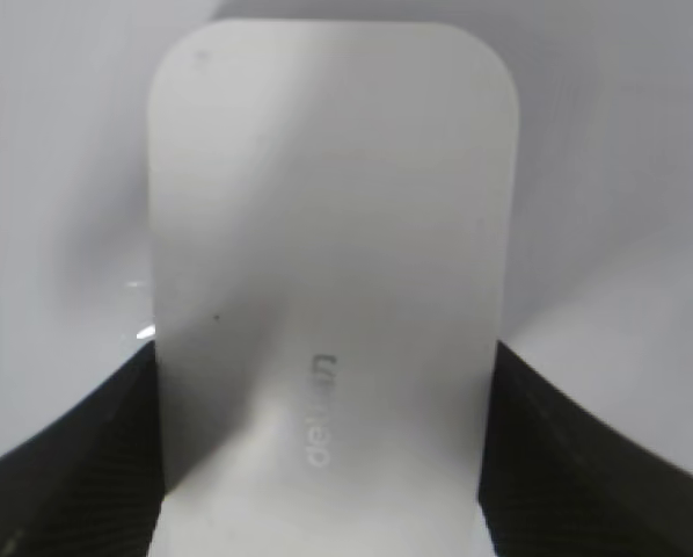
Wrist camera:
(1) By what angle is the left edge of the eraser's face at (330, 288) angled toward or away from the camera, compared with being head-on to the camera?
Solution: 1° away from the camera
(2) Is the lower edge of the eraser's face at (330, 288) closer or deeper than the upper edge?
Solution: Deeper
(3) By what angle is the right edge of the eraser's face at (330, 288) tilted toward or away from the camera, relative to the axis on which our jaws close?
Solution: 3° toward the camera
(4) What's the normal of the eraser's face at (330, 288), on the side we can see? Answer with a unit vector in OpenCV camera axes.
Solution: (0.01, 0.23, -0.97)
